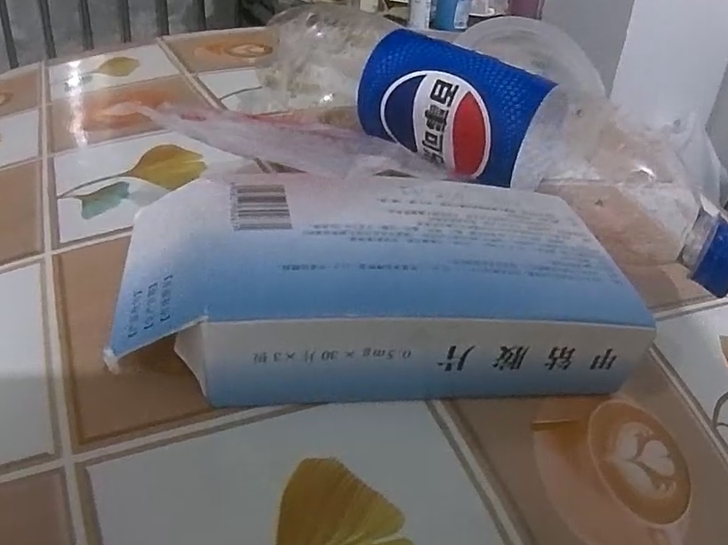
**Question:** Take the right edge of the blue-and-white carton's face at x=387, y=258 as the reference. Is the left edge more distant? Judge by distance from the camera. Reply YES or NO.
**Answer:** NO

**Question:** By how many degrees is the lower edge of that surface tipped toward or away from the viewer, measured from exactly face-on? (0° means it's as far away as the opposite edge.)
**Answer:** 51° toward the viewer

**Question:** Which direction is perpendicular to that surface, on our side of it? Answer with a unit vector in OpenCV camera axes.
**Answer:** [0.14, -0.75, -0.64]

